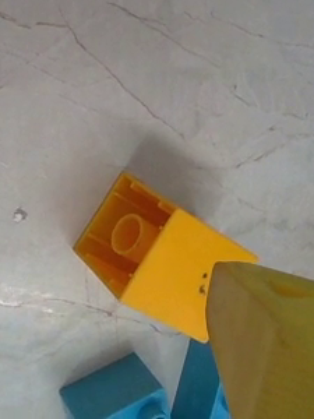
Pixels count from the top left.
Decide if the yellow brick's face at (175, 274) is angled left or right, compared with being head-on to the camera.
Right.
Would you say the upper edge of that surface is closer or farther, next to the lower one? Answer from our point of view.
Closer.
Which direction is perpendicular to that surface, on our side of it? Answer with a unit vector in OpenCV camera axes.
(0.53, 0.37, -0.77)
